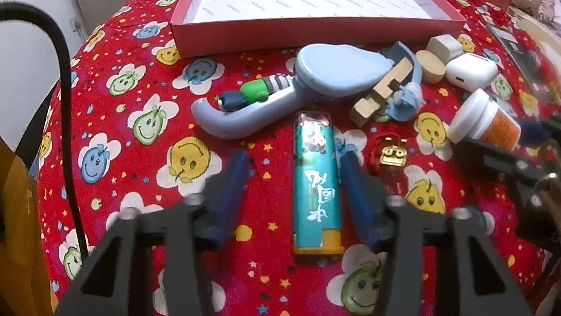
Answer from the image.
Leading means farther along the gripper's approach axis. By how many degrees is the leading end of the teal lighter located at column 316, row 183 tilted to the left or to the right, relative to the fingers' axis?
left by 1 degree

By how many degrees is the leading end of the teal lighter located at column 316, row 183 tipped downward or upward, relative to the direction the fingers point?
up by 35 degrees

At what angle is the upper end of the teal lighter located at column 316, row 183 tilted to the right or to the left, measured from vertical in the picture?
left by 4 degrees

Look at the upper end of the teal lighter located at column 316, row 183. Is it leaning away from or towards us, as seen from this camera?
away

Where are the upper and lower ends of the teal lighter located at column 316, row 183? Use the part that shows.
column 310, row 111 and column 320, row 255

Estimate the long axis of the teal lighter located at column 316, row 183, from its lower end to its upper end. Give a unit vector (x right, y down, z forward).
(0.01, -0.91, 0.42)

